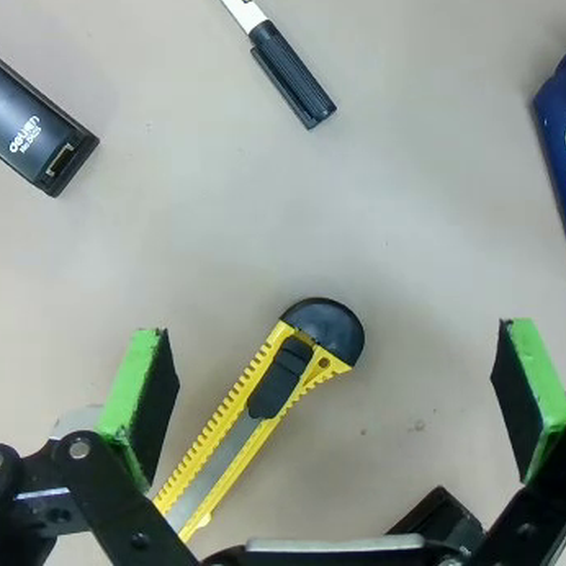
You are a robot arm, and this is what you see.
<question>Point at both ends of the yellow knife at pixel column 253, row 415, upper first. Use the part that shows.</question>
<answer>column 340, row 302 and column 163, row 525</answer>
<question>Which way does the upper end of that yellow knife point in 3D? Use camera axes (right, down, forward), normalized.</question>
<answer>(0.60, -0.80, -0.08)</answer>
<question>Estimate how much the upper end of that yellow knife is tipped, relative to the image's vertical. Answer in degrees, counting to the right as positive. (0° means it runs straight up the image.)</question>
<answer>38</answer>
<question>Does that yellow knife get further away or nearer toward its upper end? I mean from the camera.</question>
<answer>Nearer.</answer>
